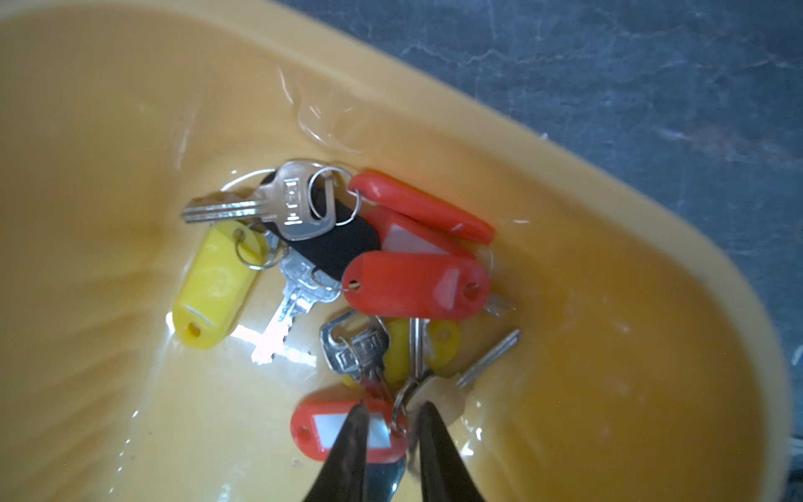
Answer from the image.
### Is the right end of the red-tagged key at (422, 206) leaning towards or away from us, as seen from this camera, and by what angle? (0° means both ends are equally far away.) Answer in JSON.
{"direction": "away", "degrees": 11}

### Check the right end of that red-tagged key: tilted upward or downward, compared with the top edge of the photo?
down

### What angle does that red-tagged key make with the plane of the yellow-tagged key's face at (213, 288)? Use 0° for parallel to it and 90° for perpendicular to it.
0°

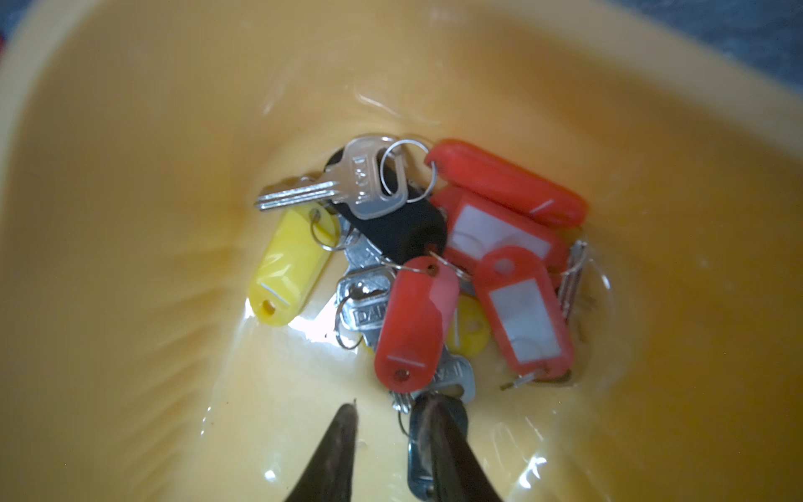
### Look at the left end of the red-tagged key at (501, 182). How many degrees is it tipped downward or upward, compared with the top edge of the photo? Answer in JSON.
{"direction": "up", "degrees": 25}

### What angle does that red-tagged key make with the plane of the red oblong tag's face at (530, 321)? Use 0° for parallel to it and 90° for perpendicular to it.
4°

